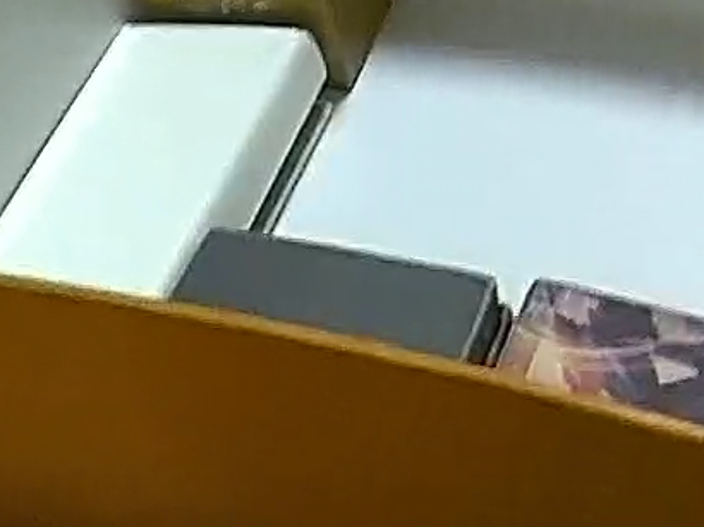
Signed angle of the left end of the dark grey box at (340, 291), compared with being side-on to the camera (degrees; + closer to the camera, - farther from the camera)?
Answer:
-24
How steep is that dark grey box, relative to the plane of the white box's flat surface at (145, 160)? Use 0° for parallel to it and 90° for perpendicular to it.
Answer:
2°.
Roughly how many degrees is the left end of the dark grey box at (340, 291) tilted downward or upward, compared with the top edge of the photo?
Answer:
12° up.
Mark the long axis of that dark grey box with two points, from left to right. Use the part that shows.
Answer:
(175, 259) and (503, 328)
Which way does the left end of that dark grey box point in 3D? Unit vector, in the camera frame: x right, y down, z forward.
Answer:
x=-0.90, y=-0.16, z=0.40
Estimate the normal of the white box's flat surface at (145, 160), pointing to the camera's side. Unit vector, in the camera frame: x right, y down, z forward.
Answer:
x=-0.18, y=-0.65, z=-0.74
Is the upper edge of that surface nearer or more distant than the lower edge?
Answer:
More distant.
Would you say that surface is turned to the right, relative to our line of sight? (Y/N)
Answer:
N
